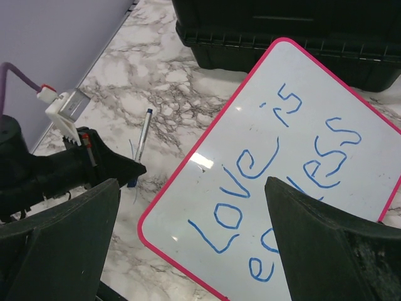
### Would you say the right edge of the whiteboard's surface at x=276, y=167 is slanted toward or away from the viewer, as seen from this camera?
away

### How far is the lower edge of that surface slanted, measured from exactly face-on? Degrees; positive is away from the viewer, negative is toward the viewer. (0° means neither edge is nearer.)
-5

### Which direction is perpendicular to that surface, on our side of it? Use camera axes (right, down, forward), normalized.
(0.16, -0.14, -0.98)

